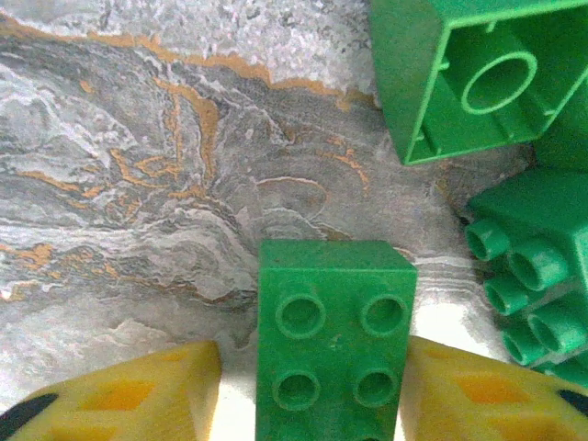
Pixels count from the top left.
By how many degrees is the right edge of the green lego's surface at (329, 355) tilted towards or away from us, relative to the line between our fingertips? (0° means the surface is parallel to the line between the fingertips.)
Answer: away by 6 deg
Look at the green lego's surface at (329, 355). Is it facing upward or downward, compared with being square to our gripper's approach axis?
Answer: up
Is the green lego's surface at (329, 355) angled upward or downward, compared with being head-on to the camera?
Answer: down
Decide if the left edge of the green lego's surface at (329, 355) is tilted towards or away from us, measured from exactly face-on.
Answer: towards
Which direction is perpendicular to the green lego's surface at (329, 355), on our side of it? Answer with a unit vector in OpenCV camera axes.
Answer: [0.08, 0.22, -0.97]
